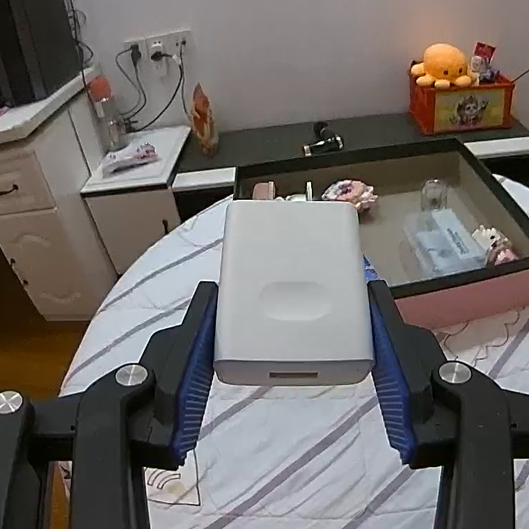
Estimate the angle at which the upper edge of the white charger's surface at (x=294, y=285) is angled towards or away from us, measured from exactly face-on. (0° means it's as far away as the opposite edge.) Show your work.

Normal (right, down, forward): (-0.04, -0.53, -0.85)
Result: 29° away from us.

